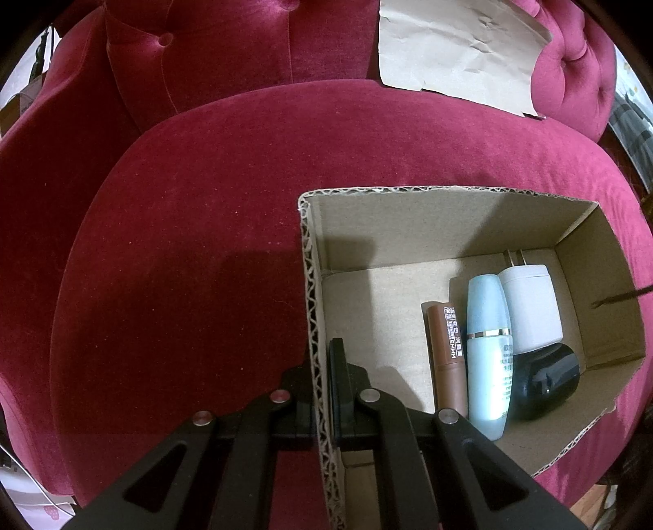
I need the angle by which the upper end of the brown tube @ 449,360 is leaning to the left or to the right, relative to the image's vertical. left by 6°
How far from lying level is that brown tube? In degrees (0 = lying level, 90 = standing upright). 3°
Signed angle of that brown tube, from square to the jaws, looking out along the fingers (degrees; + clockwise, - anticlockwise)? -4
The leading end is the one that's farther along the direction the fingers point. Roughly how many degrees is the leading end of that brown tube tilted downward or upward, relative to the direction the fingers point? up by 55°
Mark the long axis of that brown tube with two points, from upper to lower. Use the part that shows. 440,301 and 453,419
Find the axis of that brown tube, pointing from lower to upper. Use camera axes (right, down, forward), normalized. x=-0.07, y=-0.91, z=0.40
